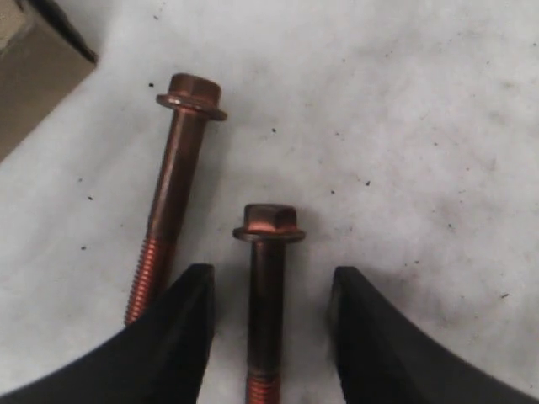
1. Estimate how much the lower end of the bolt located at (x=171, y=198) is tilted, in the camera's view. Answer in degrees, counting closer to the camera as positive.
-8
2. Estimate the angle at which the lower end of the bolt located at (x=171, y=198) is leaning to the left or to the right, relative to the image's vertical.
13° left
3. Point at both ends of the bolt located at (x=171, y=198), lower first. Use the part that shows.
(x=141, y=326) and (x=198, y=77)
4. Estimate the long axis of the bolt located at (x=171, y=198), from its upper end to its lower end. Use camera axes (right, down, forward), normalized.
[-0.23, 0.97, 0.08]
